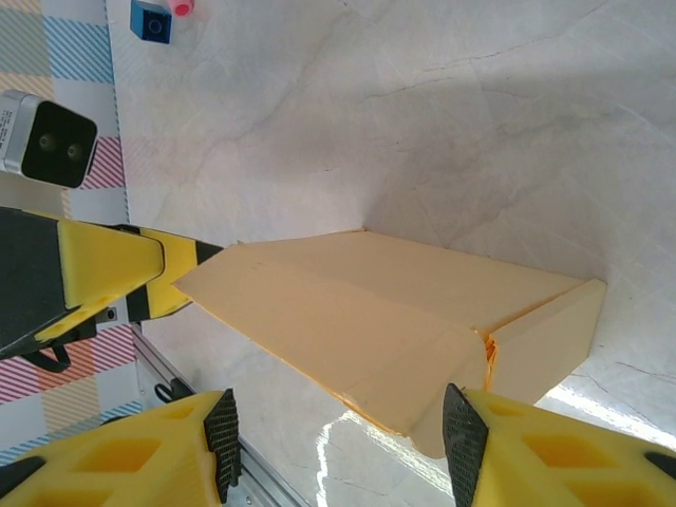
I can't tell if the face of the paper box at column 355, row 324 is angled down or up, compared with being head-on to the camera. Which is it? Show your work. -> Normal (right, down, forward): x=-0.14, y=-0.88, z=-0.46
Result: Up.
